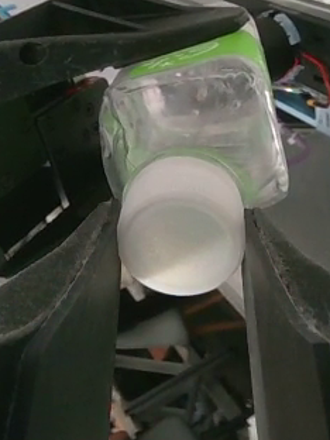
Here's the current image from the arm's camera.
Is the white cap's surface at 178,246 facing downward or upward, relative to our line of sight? downward
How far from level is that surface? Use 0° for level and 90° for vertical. 66 degrees
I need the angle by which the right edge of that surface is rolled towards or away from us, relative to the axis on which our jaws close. 4 degrees away from us
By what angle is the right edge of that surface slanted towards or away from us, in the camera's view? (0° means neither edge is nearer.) 3 degrees away from us
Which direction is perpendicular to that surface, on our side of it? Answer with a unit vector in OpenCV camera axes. (0.02, 0.41, -0.91)
